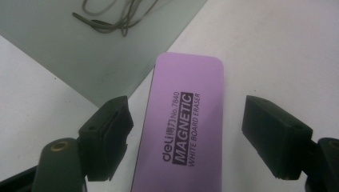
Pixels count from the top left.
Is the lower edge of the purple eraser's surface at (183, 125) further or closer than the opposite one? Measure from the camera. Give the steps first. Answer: Normal (right, down, forward): x=0.02, y=-0.37, z=-0.93
Result: closer
